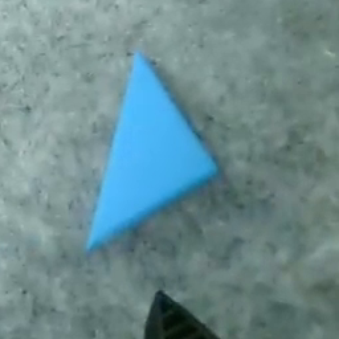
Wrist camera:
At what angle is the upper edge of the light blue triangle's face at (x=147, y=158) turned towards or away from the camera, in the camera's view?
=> away from the camera by 23°
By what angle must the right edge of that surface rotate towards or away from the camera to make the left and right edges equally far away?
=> turn it towards the camera by 2°
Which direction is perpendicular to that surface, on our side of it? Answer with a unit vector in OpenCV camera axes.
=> x=0.06, y=-0.37, z=-0.93
